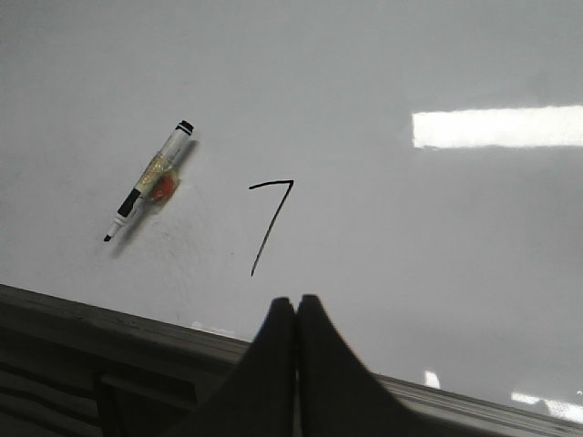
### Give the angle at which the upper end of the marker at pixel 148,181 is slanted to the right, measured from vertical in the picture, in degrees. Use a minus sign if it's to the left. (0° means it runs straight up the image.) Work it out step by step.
Ends: upper 190,124; lower 104,240
Result: 36

